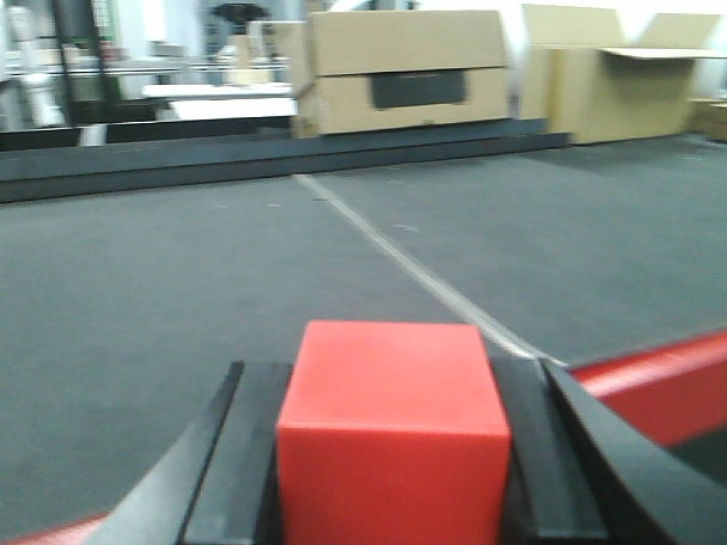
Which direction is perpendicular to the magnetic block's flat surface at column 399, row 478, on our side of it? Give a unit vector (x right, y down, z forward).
(-0.05, 0.34, -0.94)
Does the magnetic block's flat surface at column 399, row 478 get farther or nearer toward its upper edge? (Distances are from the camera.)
Nearer
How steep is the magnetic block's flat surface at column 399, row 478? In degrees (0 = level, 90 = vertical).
86 degrees
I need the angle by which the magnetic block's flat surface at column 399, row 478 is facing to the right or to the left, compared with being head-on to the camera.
0 degrees
